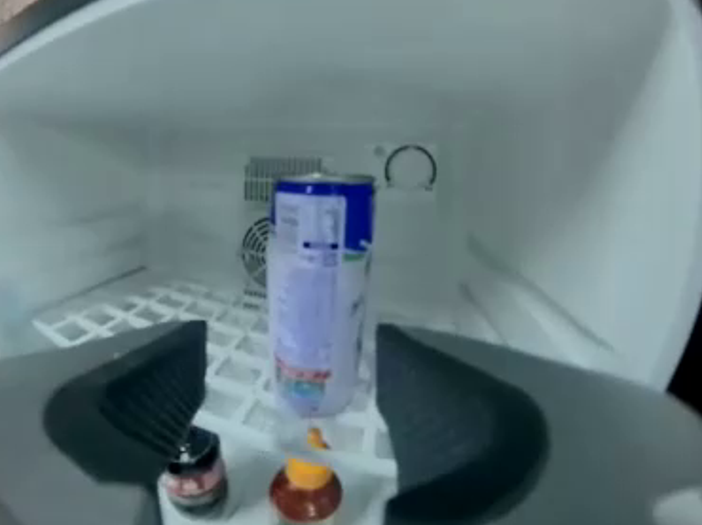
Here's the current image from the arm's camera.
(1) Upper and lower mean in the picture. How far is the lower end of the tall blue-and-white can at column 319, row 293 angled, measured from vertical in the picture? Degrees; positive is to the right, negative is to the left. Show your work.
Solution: Ends: lower column 314, row 418; upper column 320, row 177
Result: -1
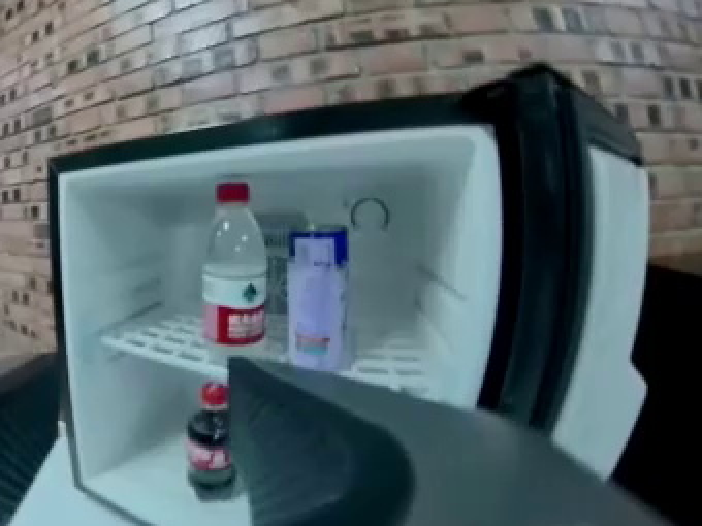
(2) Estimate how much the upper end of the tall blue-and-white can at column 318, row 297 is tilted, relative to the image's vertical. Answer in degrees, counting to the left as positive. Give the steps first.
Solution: Ends: upper column 317, row 227; lower column 314, row 369
Result: -1
